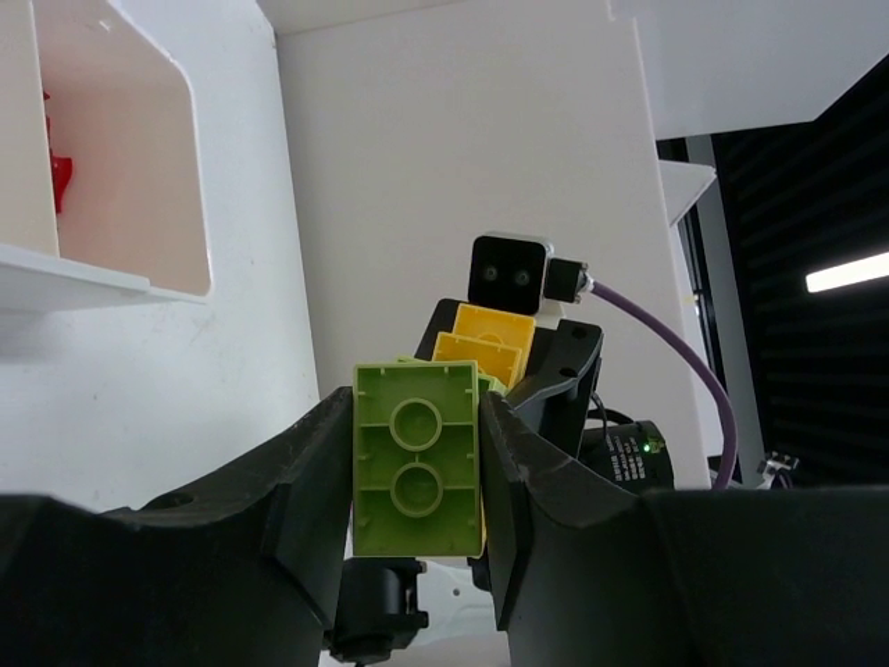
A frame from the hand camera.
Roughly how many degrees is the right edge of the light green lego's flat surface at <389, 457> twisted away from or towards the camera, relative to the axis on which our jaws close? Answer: 2 degrees towards the camera
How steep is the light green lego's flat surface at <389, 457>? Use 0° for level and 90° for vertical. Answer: 86 degrees
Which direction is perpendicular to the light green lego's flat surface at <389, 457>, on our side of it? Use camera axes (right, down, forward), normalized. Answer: [-0.05, -0.31, -0.95]
